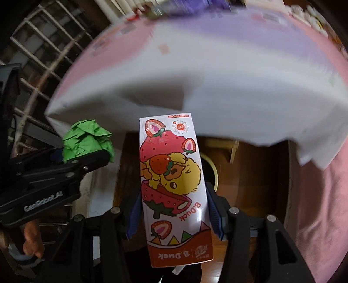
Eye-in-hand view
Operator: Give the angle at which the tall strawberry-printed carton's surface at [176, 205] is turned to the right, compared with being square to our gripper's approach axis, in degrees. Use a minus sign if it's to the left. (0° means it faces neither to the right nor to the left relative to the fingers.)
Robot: -1
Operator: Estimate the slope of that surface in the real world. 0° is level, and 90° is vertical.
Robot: 20°
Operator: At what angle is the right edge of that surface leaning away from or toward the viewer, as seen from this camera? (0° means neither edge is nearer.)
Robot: 0°
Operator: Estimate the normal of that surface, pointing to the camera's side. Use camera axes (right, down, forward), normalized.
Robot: x=-0.01, y=-0.52, z=-0.86
